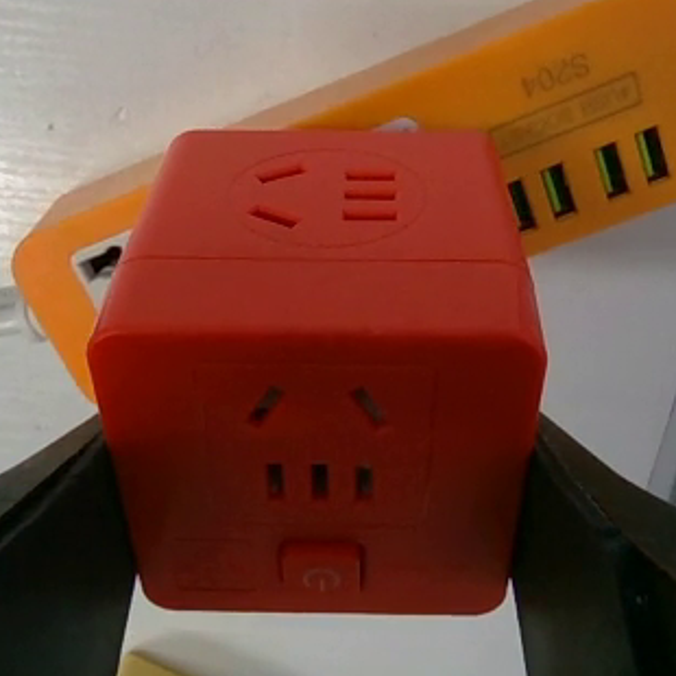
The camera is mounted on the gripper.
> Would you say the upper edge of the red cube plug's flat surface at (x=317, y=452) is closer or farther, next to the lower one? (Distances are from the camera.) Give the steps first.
Normal (right, down, forward): (-0.03, 0.55, -0.84)
Result: closer
